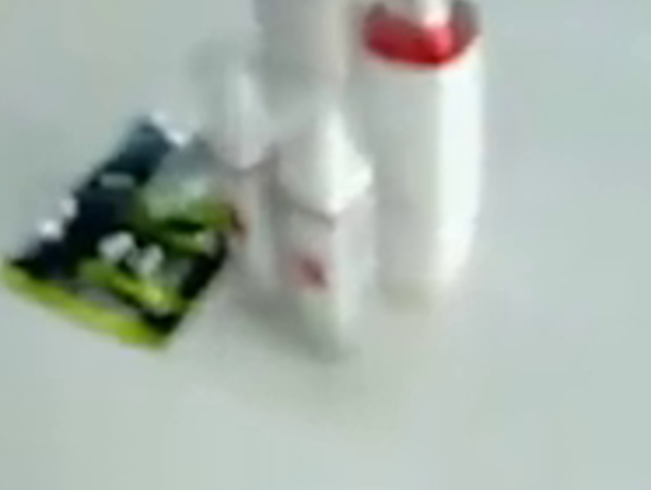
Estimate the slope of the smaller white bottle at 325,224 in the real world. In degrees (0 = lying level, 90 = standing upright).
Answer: 82 degrees.
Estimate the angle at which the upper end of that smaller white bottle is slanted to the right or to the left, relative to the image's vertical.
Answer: To the left by 3 degrees.
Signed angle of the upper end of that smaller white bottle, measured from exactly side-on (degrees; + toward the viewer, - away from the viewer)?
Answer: 36
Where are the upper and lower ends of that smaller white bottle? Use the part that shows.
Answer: 315,93 and 329,355
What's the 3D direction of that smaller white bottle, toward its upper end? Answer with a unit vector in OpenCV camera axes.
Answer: x=-0.04, y=-0.80, z=-0.60
